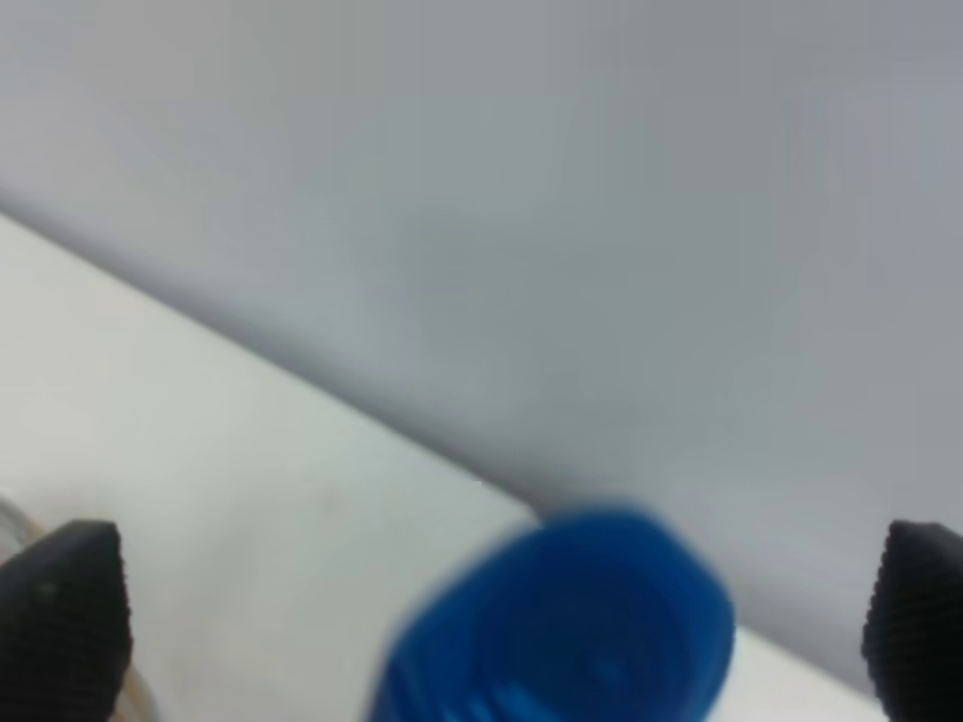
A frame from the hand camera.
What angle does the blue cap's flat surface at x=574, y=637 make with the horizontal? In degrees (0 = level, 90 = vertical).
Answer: 1°
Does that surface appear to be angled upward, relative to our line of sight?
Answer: yes
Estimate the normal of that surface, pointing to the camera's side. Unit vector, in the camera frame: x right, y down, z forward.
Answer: x=0.06, y=-0.62, z=-0.78
